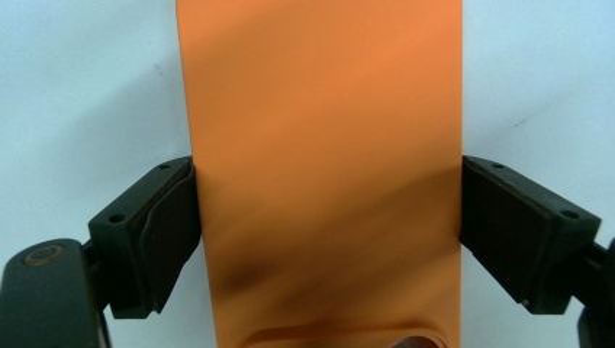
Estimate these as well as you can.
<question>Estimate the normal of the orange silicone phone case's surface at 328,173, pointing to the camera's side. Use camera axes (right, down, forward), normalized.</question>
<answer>[0.01, 0.17, -0.99]</answer>
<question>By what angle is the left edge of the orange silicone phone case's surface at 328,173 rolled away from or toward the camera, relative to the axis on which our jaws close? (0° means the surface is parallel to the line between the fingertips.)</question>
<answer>0 degrees</answer>
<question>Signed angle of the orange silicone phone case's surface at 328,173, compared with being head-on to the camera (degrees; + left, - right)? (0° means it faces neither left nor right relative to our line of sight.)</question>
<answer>-4</answer>
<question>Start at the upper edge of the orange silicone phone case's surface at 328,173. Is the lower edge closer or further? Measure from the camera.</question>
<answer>Further</answer>
